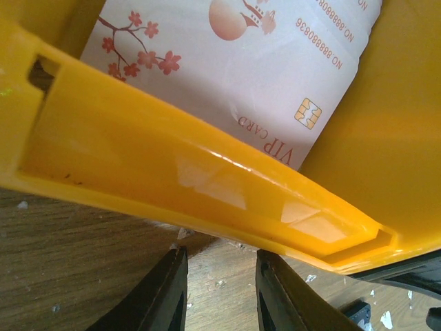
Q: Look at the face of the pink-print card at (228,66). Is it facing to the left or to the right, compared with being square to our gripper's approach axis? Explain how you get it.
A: Normal (right, down, forward): (0.39, 0.28, -0.88)
Fingers: (0.00, -0.42, 0.91)
Result: Right
